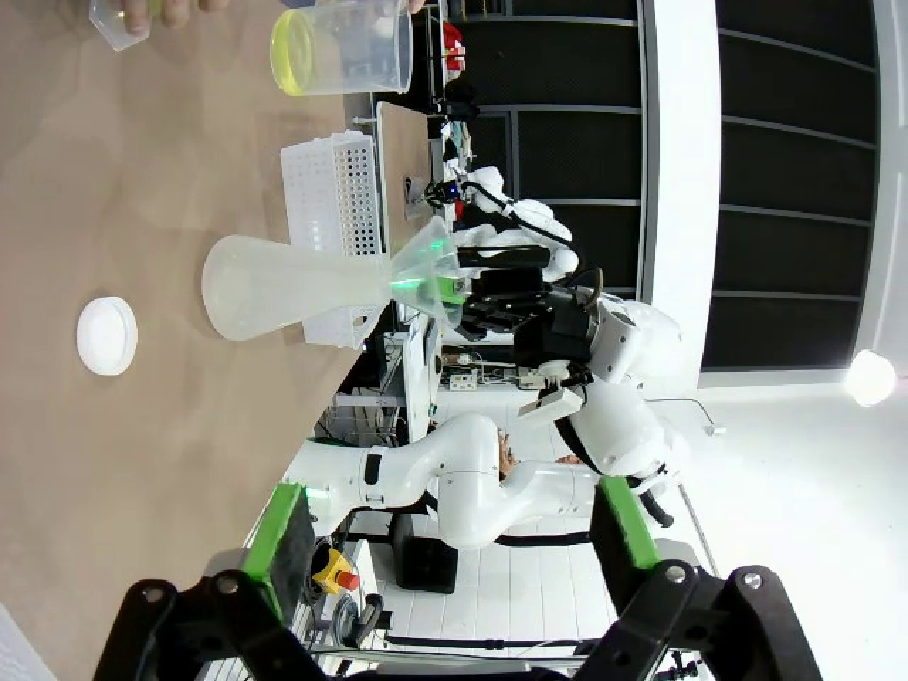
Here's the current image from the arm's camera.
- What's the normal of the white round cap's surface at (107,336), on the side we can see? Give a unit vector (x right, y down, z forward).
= x=1.00, y=-0.01, z=-0.09
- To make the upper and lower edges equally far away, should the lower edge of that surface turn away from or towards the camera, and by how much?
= Turn it away from the camera by 2 degrees
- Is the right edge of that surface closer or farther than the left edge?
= Farther
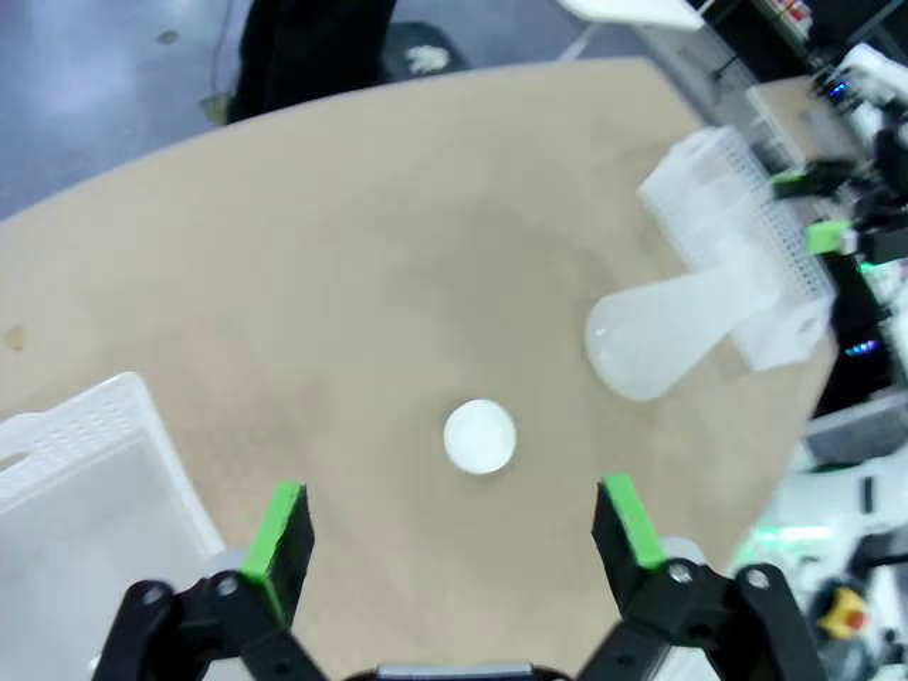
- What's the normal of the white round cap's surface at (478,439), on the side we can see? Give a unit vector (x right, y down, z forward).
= x=0.39, y=-0.35, z=-0.85
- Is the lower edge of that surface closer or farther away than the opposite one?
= Closer
